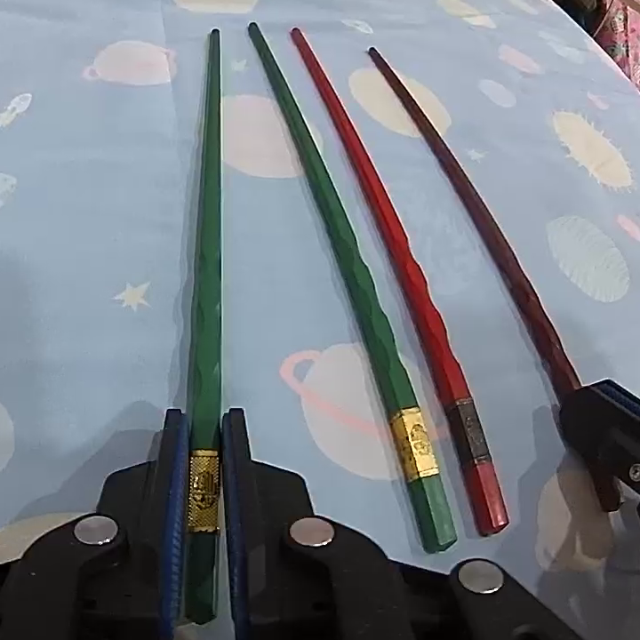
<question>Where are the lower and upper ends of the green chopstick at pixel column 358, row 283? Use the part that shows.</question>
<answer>column 441, row 550 and column 251, row 23</answer>
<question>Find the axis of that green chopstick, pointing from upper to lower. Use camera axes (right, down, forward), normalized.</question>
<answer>[0.26, 0.85, -0.46]</answer>
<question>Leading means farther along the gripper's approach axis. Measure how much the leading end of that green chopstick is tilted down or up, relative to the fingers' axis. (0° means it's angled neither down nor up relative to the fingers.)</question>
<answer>40° up</answer>
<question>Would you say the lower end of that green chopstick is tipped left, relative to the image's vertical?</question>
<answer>no</answer>
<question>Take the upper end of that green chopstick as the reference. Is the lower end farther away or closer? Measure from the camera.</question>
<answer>closer</answer>
